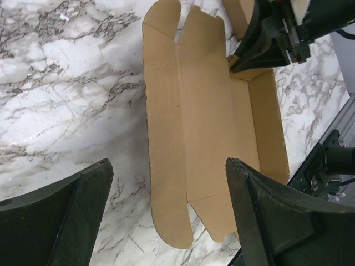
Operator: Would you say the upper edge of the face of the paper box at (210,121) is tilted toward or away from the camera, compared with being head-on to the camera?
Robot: away from the camera
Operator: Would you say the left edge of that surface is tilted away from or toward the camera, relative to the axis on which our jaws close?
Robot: toward the camera
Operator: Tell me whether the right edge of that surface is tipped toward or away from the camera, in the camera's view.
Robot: away from the camera
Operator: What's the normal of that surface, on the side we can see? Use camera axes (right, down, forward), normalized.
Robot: (0.70, -0.09, -0.71)
